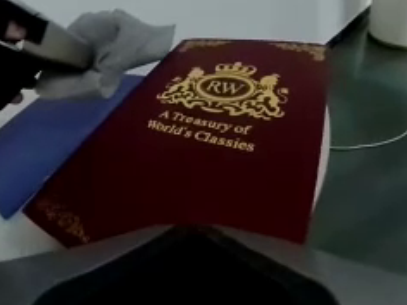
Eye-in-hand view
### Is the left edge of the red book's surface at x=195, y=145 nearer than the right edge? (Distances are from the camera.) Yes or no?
No

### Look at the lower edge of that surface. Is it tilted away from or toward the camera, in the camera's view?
Toward

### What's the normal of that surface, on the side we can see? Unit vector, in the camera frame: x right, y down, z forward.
[-0.16, -0.62, -0.77]

